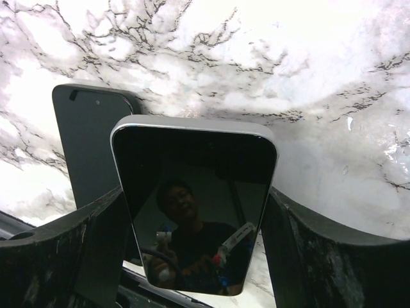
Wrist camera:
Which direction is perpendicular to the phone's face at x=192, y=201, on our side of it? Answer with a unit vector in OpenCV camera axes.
(-0.11, 0.55, -0.82)
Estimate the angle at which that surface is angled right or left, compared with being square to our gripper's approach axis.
7° left
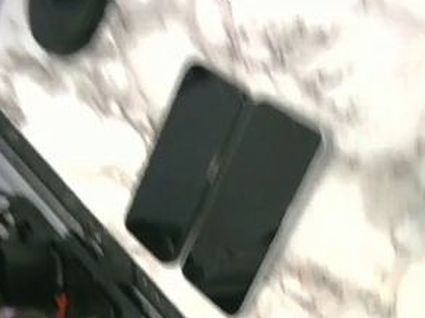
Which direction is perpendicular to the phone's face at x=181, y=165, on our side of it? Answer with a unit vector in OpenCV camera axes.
(-0.67, -0.13, -0.73)
